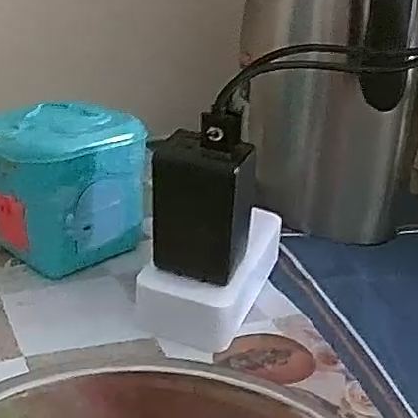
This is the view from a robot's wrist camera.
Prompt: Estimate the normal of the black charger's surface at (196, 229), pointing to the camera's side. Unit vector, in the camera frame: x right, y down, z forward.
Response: (-0.26, 0.44, -0.86)

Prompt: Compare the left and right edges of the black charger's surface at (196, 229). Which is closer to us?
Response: the right edge

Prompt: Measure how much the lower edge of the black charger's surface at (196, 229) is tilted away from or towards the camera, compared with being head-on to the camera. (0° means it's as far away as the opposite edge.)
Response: 29° away from the camera

